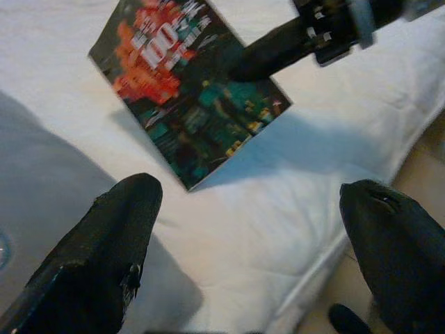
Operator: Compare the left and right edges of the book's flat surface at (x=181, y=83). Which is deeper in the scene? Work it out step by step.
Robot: Normal (right, down, forward): [-0.42, 0.23, -0.88]
Result: Left
